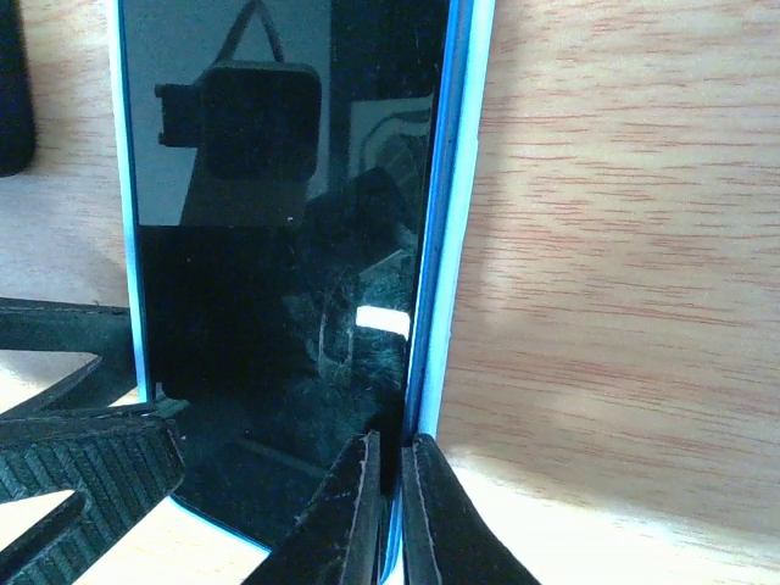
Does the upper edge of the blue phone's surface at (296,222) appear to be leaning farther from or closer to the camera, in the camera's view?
Closer
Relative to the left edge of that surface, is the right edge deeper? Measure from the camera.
Nope
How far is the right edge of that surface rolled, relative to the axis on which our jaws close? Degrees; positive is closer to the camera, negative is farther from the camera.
21
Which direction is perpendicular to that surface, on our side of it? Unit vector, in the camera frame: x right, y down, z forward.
[-0.37, 0.26, -0.89]
